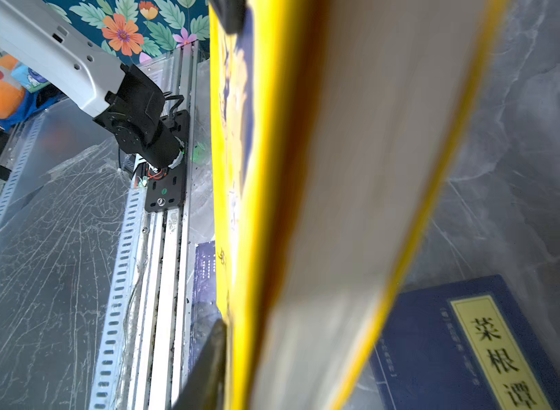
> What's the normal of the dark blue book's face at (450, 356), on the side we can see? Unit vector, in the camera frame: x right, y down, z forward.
[-0.27, -0.35, -0.90]
